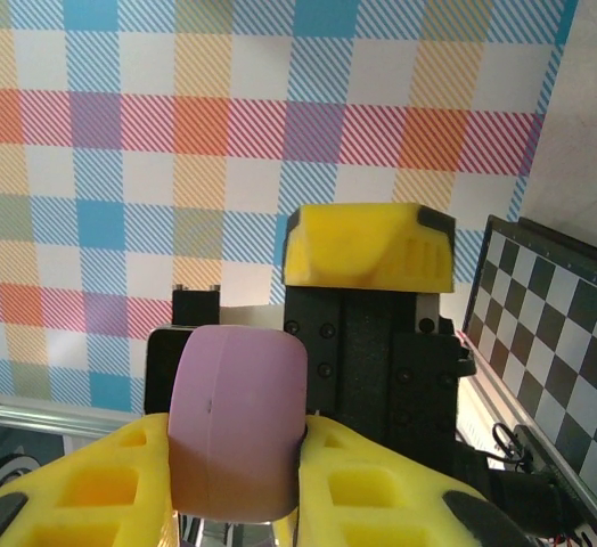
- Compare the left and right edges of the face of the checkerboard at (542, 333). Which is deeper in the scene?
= The left edge.
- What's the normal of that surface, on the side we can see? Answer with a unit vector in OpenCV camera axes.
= [-1.00, -0.09, -0.03]
